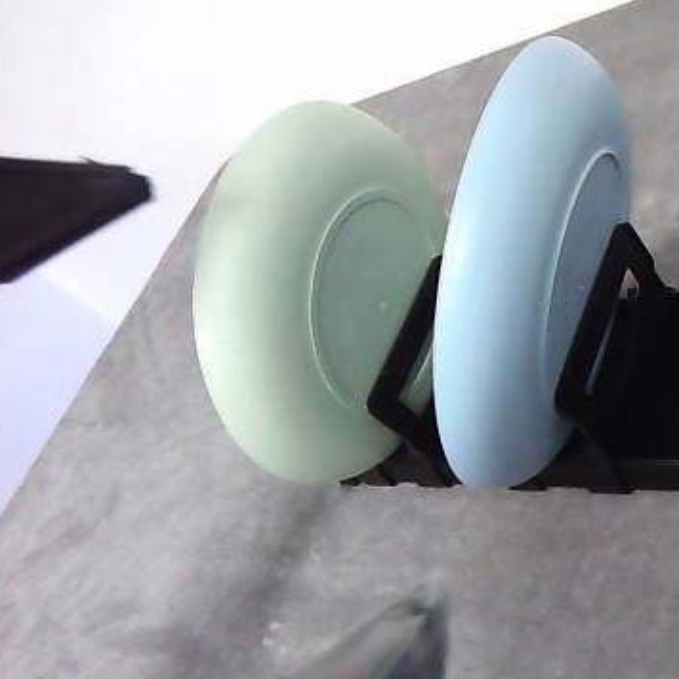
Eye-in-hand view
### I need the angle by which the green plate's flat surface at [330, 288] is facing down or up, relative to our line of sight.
down by 6°

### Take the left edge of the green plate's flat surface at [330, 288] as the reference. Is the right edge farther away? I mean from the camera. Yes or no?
yes

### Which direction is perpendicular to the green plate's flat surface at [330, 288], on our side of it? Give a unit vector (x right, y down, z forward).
(0.76, 0.10, -0.64)

